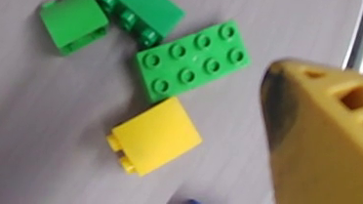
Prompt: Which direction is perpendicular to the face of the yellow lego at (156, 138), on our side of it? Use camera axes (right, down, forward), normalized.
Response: x=0.19, y=-0.04, z=-0.98

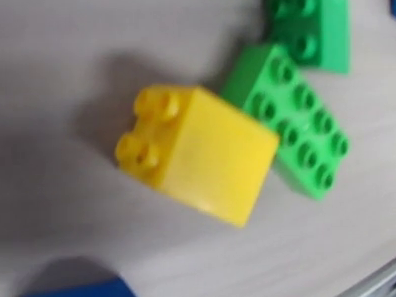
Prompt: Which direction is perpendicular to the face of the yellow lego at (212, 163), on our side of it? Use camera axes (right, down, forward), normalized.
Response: x=0.51, y=0.15, z=-0.85

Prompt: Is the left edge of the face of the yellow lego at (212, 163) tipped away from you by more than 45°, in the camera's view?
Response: no

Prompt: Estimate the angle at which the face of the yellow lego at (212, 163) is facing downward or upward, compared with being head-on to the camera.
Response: down by 13°

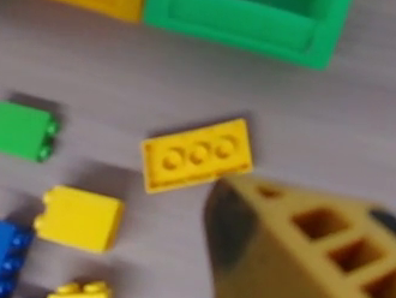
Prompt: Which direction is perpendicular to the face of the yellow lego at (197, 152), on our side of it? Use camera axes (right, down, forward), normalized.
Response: x=-0.02, y=-0.13, z=-0.99

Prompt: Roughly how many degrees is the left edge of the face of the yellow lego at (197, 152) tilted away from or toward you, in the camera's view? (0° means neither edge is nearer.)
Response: away by 1°

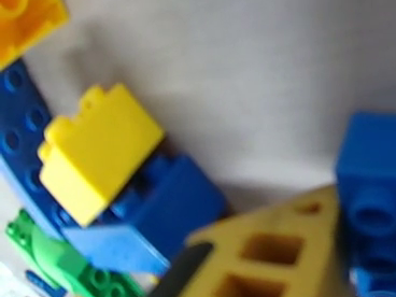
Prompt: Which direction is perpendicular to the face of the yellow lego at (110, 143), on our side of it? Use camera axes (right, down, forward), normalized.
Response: x=0.48, y=-0.34, z=-0.81

